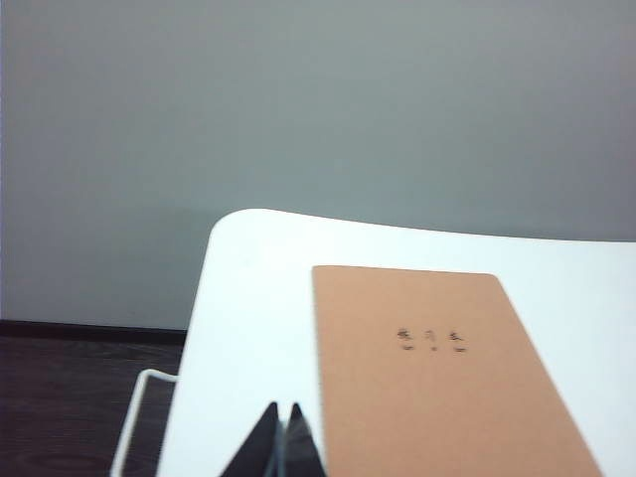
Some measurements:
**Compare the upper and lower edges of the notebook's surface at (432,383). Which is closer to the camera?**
Lower

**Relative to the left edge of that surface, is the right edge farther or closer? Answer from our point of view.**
Farther

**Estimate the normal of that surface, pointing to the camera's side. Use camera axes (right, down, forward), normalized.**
x=0.10, y=-0.79, z=-0.61

